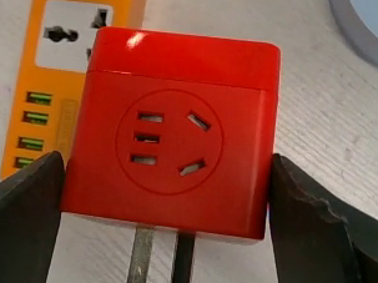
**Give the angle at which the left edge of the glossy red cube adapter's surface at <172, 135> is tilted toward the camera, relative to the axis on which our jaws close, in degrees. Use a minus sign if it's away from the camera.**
-4

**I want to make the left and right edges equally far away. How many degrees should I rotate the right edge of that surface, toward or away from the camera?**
Turn it 6 degrees away from the camera.

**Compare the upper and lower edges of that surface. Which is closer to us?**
Lower.

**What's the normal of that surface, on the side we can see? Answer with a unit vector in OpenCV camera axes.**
[-0.06, -0.20, -0.98]

